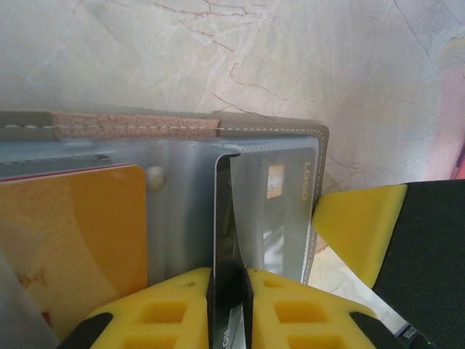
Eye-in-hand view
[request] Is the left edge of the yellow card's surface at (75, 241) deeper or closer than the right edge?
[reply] closer
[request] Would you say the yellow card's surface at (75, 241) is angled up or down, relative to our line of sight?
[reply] down
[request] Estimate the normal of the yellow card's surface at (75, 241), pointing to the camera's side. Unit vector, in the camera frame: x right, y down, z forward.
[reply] (0.65, 0.23, -0.73)
